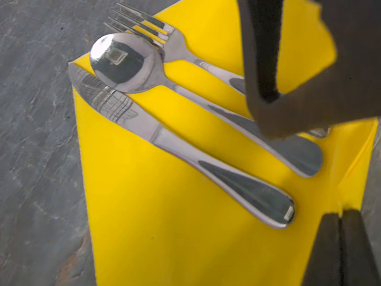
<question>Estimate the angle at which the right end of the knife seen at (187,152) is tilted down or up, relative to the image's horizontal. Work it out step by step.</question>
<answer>Ends: right (292,219); left (61,72)
Result: down by 33°</answer>
